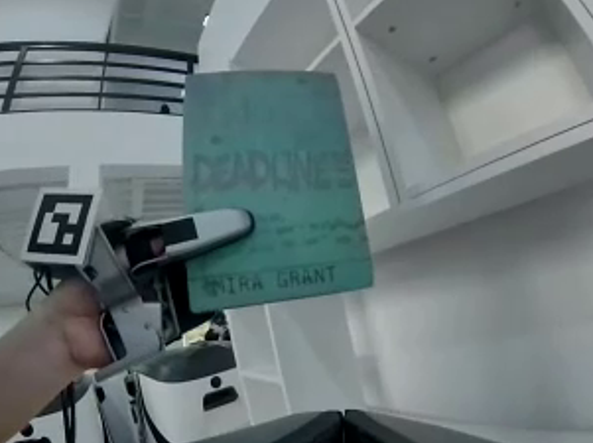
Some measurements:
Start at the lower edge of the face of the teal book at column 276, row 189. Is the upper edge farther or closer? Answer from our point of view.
Farther

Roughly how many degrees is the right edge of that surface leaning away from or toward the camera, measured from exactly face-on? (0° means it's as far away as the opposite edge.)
1 degree away

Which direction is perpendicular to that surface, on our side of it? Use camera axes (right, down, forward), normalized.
(0.08, -0.30, -0.95)

